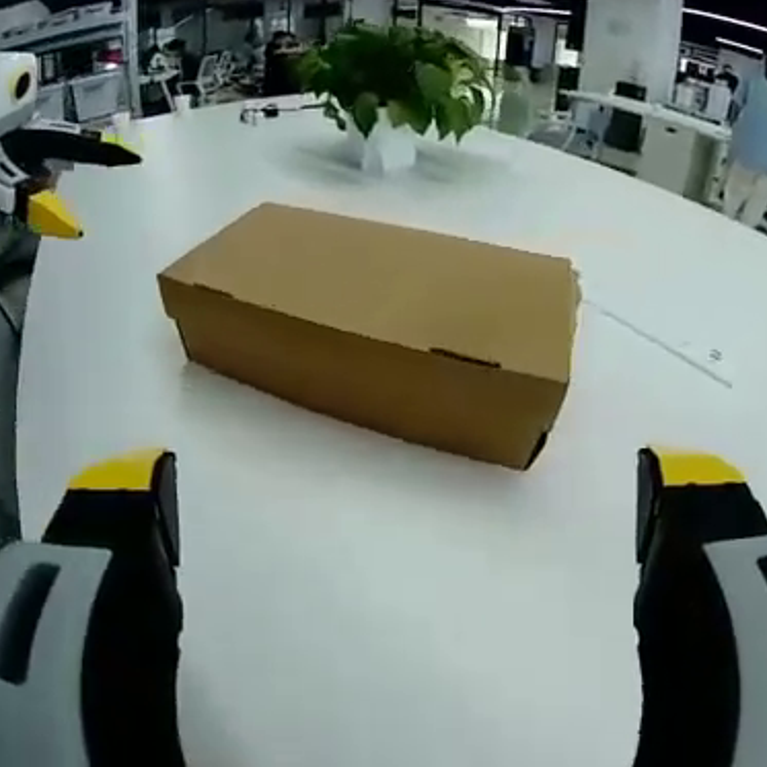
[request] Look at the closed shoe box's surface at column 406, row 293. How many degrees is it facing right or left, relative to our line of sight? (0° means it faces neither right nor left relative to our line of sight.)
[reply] Right by 5 degrees.
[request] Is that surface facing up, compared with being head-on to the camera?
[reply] Yes.
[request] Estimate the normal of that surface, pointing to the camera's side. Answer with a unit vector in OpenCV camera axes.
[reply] x=0.01, y=-0.70, z=-0.71
